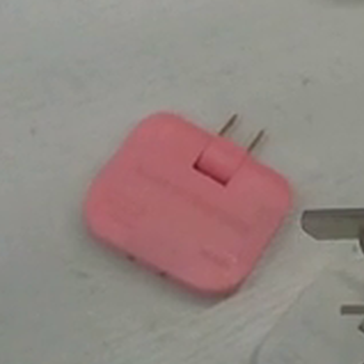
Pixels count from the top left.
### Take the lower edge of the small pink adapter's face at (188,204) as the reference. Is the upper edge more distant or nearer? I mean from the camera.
more distant

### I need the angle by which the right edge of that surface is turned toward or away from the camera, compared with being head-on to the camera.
away by 5°

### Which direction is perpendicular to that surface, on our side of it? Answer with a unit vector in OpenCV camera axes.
[0.08, -0.29, -0.95]

